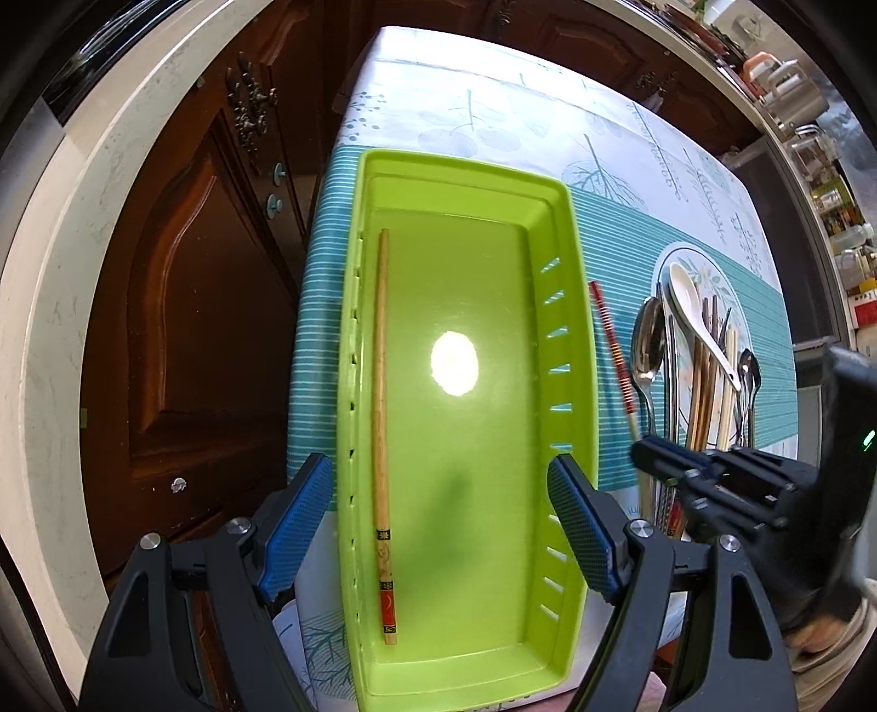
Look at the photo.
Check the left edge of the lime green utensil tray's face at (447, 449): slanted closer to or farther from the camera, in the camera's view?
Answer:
Closer
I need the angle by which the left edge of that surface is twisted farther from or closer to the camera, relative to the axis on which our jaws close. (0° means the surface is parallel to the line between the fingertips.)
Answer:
12° closer
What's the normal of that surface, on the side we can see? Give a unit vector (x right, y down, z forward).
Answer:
x=0.22, y=-0.17, z=-0.96
